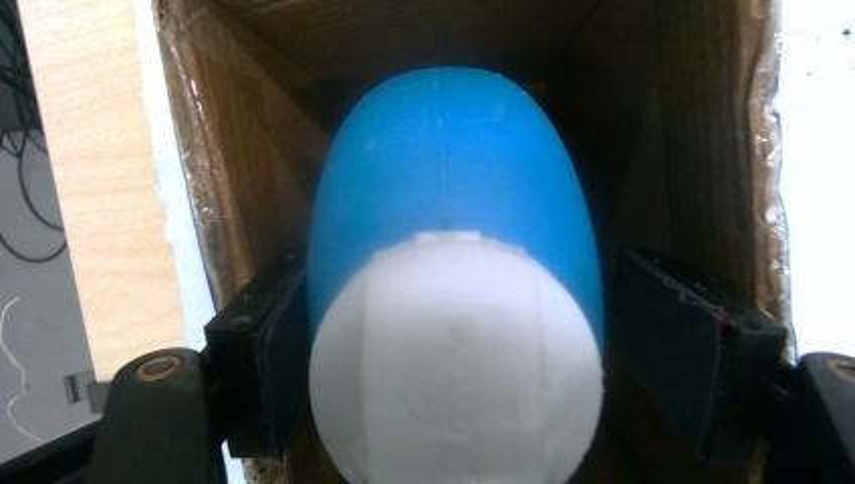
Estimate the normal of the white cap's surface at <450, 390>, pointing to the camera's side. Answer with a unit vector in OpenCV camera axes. [-0.03, 0.05, -1.00]
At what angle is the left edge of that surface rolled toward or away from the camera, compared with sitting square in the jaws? 2° away.
